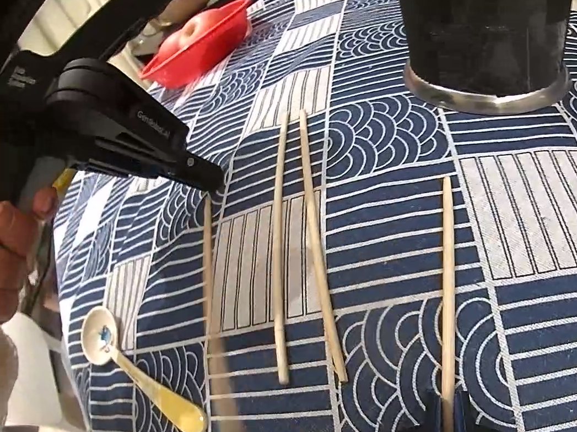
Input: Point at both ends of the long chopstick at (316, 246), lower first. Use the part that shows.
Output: (343, 383) and (302, 109)
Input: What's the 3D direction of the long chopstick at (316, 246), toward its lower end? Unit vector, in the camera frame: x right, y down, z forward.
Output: [0.08, 0.77, -0.63]
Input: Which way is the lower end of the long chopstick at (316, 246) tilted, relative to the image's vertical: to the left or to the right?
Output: Right
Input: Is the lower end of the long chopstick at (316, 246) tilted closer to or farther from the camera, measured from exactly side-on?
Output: Closer
